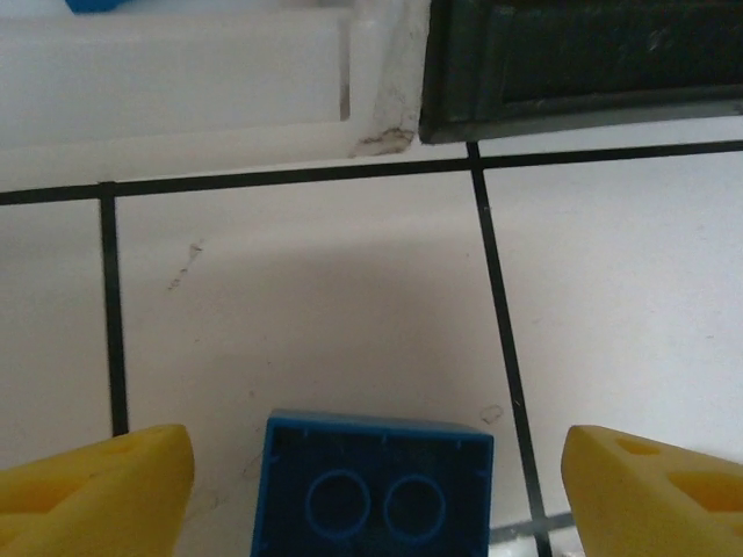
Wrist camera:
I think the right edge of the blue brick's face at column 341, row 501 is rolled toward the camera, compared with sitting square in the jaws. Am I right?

No

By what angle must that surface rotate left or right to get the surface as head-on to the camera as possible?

Turn it left by 6 degrees

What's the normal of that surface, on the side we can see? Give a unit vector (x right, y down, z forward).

x=0.15, y=-0.16, z=-0.98

